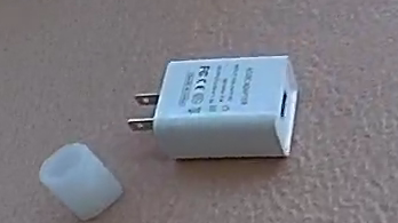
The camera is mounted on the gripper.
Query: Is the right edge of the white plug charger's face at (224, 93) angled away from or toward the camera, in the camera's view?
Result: toward the camera
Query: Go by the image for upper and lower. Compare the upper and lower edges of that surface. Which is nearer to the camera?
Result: the lower edge
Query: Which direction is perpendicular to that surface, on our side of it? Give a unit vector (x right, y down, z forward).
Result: (-0.31, -0.60, -0.74)
